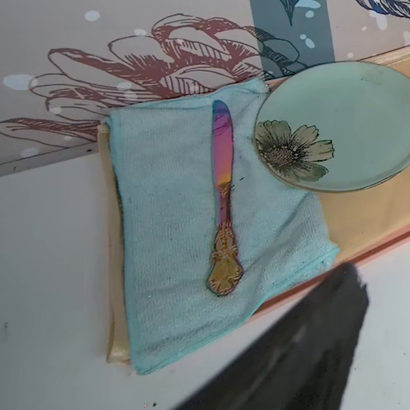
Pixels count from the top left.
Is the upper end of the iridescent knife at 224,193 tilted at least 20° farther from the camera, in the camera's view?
Yep
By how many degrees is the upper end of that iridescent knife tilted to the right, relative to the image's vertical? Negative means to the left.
-2
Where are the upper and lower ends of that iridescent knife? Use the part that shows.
220,100 and 228,294
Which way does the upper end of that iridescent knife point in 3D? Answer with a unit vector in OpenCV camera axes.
[-0.09, -0.82, 0.57]
